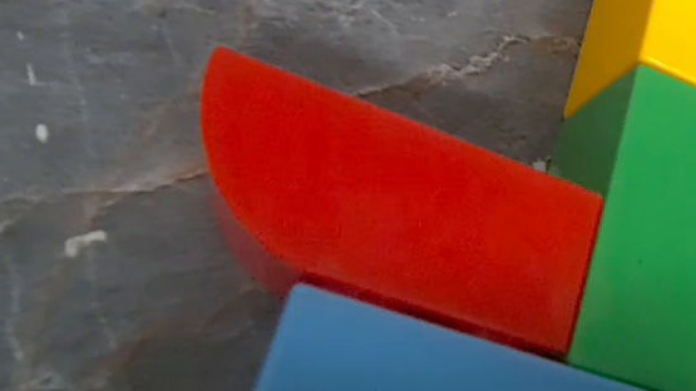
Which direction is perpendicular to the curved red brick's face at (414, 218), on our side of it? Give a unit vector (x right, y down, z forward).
x=0.11, y=-0.16, z=-0.98
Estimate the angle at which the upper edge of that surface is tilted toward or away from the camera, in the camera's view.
8 deg away.
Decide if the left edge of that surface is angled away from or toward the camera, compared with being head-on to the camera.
Toward.
